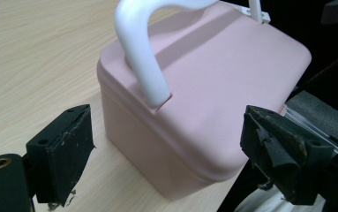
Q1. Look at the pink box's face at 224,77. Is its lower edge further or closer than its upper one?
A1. Closer.

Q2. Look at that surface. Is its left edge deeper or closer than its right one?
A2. Closer.

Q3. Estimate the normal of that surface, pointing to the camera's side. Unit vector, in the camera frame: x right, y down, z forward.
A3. [0.23, -0.56, -0.80]

